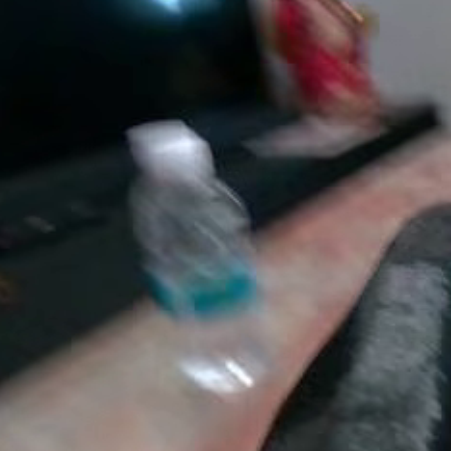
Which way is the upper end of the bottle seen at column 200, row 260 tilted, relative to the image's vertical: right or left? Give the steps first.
Ends: upper column 163, row 122; lower column 235, row 393
Result: Left
